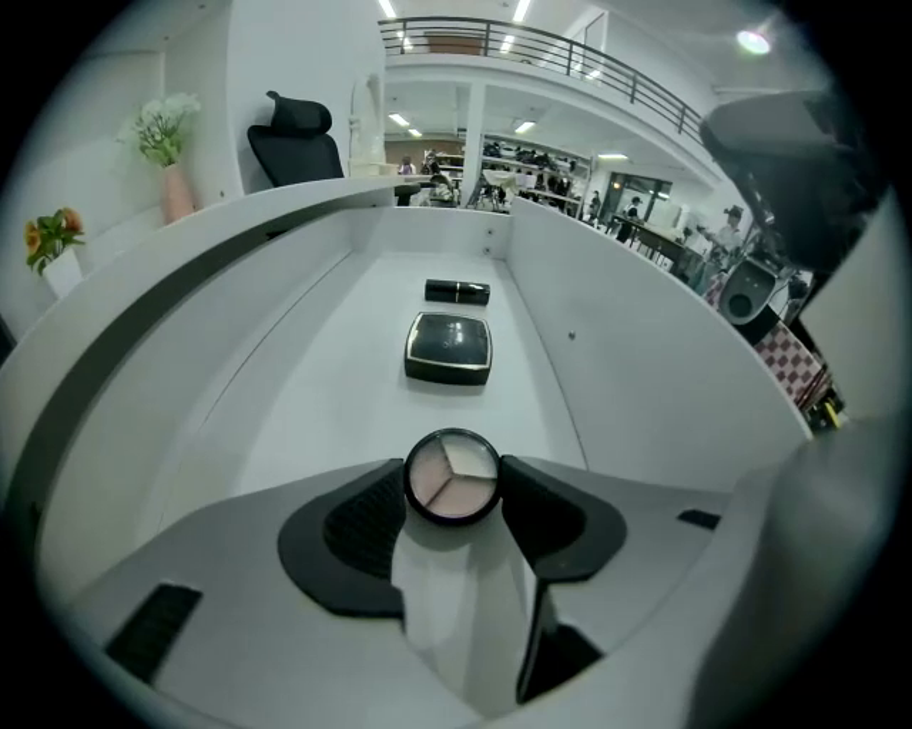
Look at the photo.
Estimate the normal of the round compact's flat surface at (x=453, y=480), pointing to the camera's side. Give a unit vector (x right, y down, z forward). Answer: x=0.05, y=-0.67, z=-0.74
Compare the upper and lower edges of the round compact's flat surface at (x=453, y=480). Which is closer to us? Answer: lower
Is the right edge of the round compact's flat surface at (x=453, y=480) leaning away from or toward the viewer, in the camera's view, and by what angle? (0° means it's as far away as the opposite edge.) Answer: away by 2°
